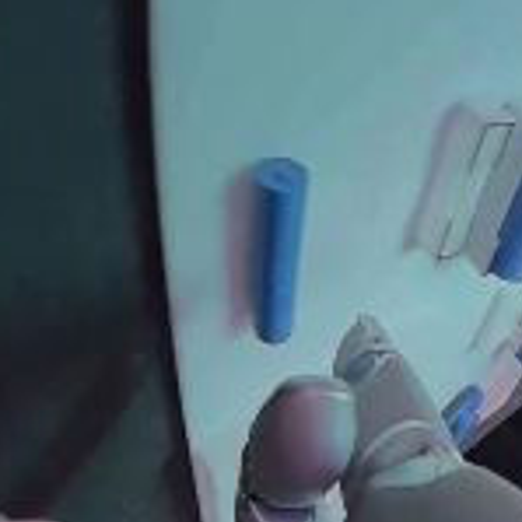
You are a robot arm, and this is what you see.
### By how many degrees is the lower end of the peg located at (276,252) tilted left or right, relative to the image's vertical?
4° left

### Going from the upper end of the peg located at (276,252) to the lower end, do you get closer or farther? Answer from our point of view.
farther

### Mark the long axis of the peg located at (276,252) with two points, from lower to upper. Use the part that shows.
(271,344) and (283,158)

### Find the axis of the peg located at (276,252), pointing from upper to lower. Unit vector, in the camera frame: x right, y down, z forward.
(-0.03, 0.80, 0.59)

